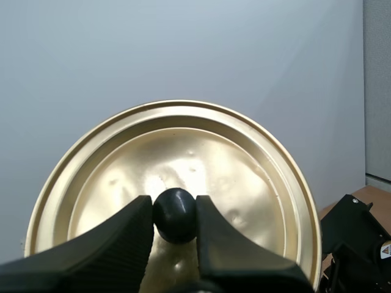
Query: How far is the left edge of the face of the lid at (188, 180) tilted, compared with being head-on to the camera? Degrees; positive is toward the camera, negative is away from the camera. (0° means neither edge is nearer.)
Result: -3
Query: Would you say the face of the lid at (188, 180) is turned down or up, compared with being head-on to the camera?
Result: Up
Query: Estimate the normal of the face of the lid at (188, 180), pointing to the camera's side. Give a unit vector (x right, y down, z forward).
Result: (-0.01, -0.36, -0.93)
